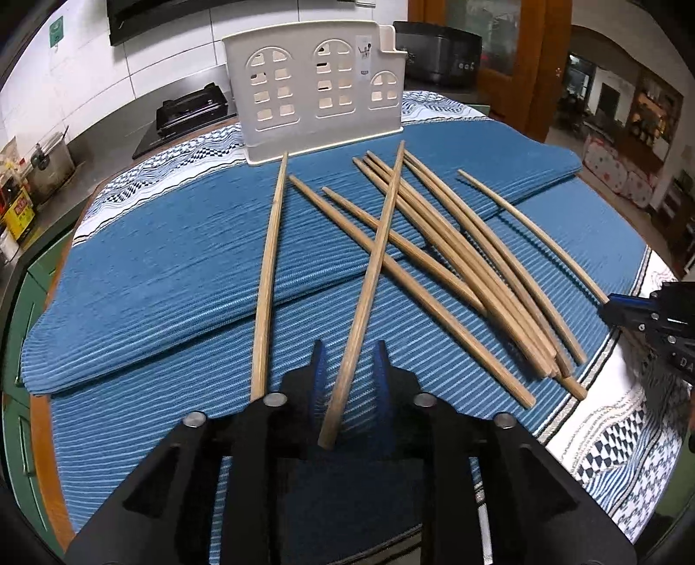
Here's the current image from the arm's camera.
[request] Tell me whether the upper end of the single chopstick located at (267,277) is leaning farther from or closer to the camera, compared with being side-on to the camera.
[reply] farther
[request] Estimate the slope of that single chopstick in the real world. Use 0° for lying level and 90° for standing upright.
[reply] 6 degrees
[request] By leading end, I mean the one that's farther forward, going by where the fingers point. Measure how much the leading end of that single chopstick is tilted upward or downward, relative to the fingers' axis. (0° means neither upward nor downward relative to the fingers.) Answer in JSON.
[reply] {"direction": "up", "degrees": 45}
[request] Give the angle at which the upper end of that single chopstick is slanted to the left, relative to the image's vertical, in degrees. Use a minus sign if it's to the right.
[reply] -6
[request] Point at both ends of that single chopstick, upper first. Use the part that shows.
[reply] (286,154) and (260,401)
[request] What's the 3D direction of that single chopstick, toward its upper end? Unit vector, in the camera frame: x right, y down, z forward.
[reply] (-0.06, -0.87, 0.49)
